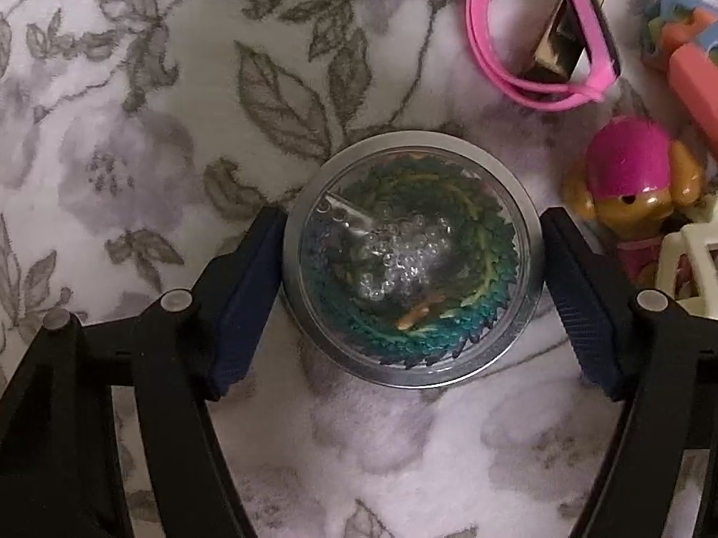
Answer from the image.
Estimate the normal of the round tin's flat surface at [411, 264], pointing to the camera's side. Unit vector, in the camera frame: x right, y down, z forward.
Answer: (0.00, 0.01, -1.00)
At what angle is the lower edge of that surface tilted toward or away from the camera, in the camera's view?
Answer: 0°
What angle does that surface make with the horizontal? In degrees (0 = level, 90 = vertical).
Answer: 7°
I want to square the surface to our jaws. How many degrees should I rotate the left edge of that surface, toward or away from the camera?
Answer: Turn it away from the camera by 6°
